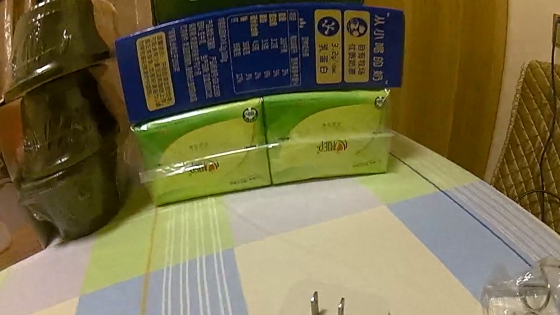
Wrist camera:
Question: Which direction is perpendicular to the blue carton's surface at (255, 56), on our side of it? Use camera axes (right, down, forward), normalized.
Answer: x=0.15, y=0.36, z=-0.92

